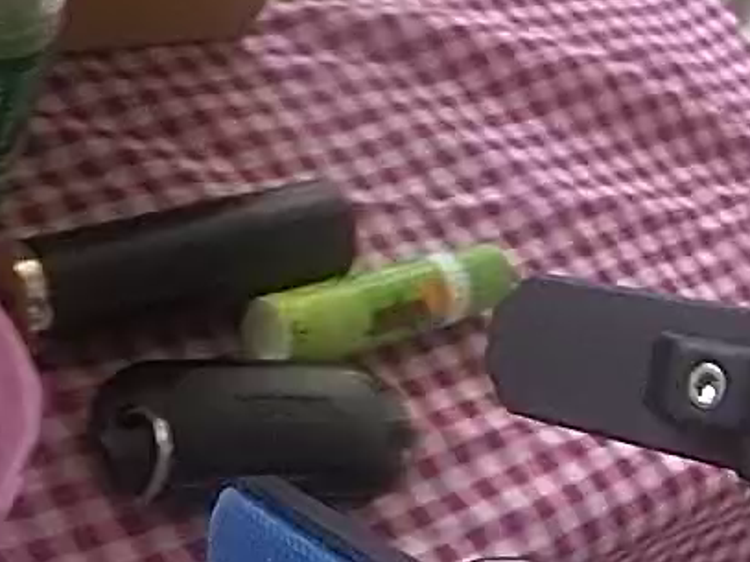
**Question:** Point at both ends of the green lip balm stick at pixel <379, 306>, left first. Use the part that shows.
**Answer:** <239, 344> and <518, 267>

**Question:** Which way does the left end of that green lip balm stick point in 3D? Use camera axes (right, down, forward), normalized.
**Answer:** x=-0.75, y=0.19, z=-0.63

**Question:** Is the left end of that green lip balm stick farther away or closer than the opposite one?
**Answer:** Closer.

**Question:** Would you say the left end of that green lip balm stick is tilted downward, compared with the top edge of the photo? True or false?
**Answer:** True.

